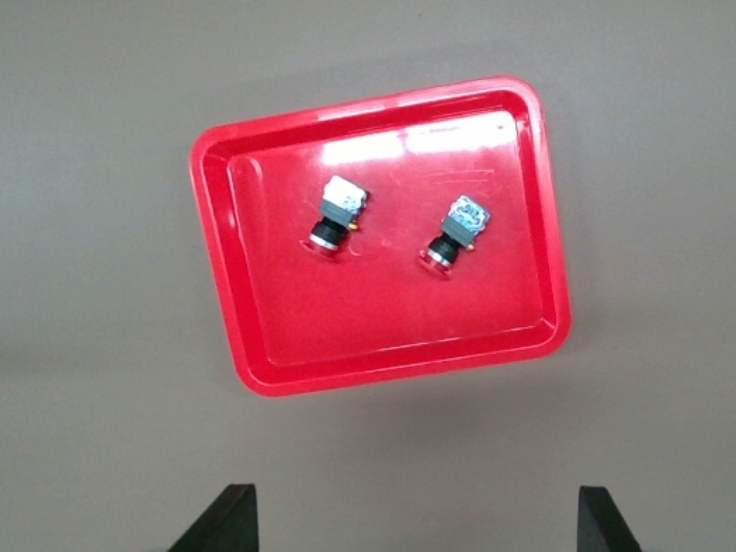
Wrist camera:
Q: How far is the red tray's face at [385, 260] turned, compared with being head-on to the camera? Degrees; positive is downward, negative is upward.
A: 5
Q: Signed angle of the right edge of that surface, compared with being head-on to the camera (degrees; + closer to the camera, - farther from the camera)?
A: 9
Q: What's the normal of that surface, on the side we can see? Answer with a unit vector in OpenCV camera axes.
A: x=-0.18, y=0.12, z=-0.98
